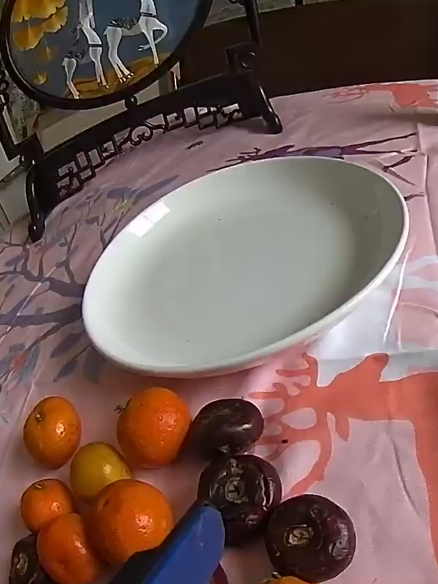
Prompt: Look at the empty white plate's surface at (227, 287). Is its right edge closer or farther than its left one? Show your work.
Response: Normal (right, down, forward): (-0.32, -0.74, -0.59)
Result: closer

